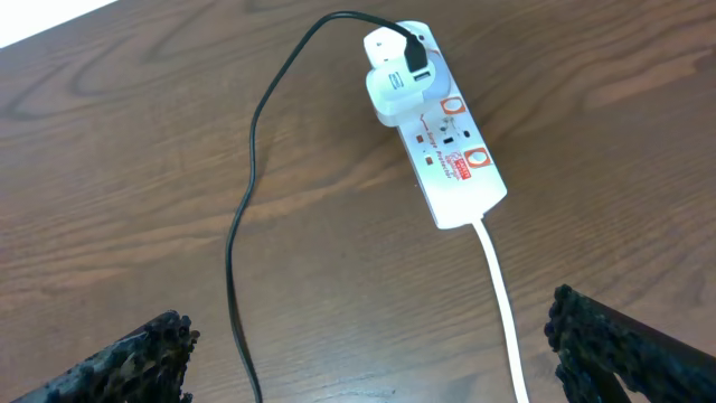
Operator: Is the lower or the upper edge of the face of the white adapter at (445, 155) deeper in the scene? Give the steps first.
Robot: Normal (right, down, forward): x=-0.14, y=-0.22, z=-0.97
Result: The upper edge.
